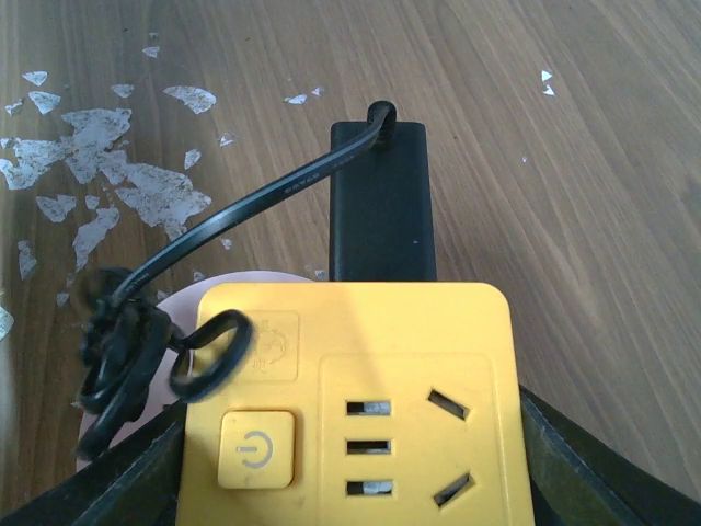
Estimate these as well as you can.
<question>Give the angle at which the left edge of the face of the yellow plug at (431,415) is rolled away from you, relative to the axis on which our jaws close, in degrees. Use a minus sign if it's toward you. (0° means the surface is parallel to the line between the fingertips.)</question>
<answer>-2</answer>
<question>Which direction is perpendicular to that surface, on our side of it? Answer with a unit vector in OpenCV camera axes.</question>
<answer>(0.02, -0.29, -0.96)</answer>
